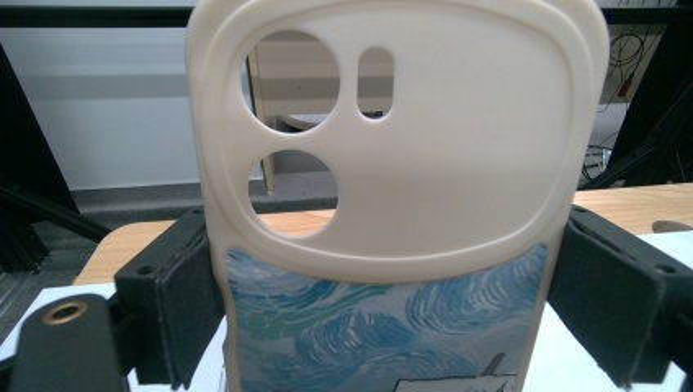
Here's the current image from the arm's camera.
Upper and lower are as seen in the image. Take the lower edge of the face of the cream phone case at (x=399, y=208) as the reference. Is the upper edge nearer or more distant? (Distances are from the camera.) Nearer
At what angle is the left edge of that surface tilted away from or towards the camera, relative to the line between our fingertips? Towards by 2 deg
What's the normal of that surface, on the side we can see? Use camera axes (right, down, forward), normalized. x=0.04, y=0.29, z=-0.96
